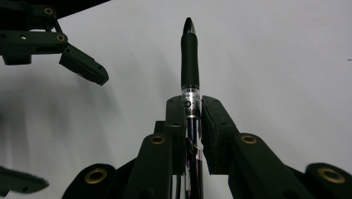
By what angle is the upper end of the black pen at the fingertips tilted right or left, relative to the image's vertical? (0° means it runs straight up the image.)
3 degrees left
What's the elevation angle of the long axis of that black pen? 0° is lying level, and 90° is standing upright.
7 degrees
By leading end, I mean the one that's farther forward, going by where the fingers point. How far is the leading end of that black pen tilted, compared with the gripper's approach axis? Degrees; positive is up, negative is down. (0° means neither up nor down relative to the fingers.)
52
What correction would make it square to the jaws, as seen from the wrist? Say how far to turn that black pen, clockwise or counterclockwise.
Turn it 1 degree clockwise
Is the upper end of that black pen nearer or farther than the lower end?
Farther
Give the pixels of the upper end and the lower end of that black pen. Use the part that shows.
x=187, y=17 and x=195, y=198
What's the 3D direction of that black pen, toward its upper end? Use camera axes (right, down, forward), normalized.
(-0.01, -0.94, 0.35)
